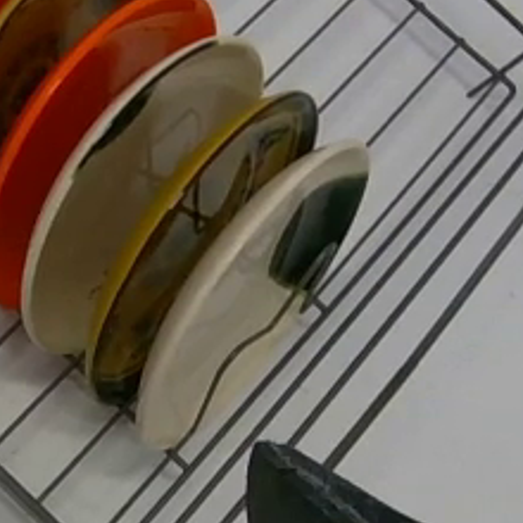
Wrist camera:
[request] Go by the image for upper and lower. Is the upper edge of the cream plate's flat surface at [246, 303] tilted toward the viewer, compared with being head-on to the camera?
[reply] yes
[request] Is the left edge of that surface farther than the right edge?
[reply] no
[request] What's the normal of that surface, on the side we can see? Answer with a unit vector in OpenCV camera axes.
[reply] (0.80, 0.45, -0.39)
